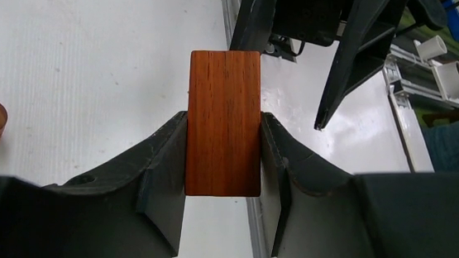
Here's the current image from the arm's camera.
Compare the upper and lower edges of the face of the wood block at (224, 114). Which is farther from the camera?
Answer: Upper.
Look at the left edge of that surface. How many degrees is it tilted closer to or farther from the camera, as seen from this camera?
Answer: 4° farther.
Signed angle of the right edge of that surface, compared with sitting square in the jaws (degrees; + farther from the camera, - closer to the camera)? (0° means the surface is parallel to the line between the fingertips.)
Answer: -1
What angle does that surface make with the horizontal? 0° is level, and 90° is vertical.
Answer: 41°.
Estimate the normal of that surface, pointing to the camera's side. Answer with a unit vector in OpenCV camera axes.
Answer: x=-0.05, y=-0.17, z=-0.98
